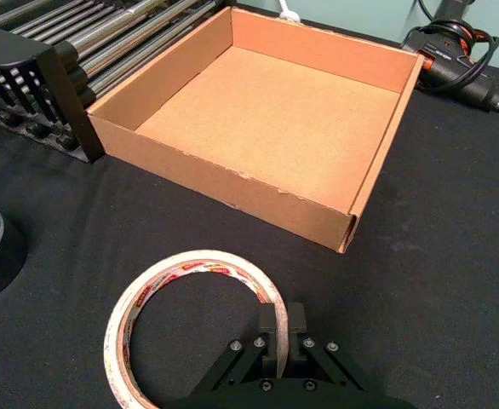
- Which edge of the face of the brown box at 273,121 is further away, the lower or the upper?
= Upper
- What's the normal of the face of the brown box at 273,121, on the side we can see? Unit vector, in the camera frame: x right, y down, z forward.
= [-0.02, -0.62, -0.79]
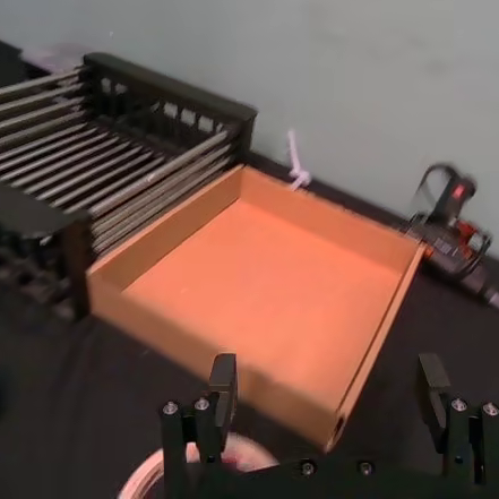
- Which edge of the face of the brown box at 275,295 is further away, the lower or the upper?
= Upper
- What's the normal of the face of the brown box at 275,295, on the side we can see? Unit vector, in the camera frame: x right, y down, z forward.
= [0.11, -0.76, -0.64]
